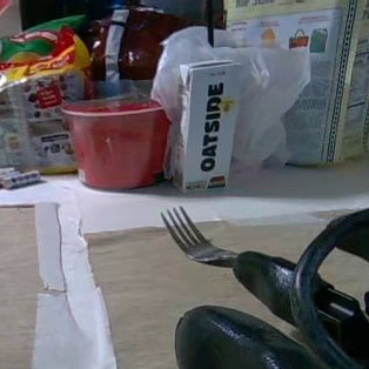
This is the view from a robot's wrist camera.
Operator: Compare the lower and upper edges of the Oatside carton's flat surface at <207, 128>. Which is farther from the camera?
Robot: lower
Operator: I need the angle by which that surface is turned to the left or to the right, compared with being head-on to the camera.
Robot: 22 degrees right
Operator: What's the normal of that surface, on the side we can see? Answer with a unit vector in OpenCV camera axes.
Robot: (0.33, 0.35, -0.88)
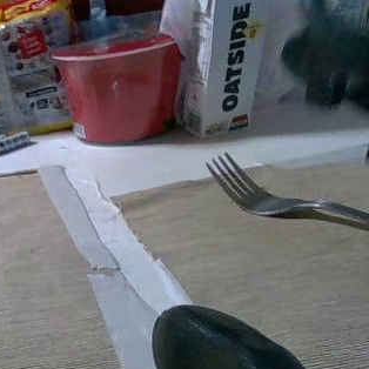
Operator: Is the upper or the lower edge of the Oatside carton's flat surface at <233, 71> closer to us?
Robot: upper
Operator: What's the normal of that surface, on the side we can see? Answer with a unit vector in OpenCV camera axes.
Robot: (0.45, 0.43, -0.78)
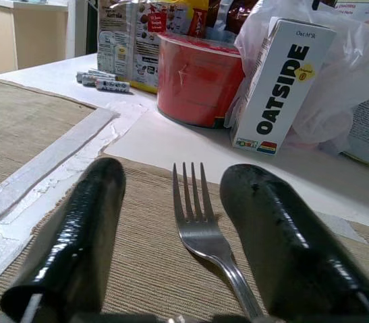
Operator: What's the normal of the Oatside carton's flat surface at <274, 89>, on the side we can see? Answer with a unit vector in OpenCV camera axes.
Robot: (-0.10, 0.52, -0.85)
